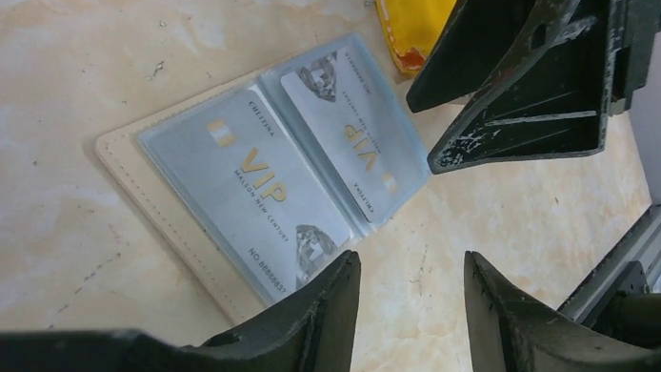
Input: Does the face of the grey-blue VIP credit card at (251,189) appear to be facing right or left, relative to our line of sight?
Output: Right.
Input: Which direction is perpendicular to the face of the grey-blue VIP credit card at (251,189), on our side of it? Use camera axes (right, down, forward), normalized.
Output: [0.56, -0.22, -0.80]
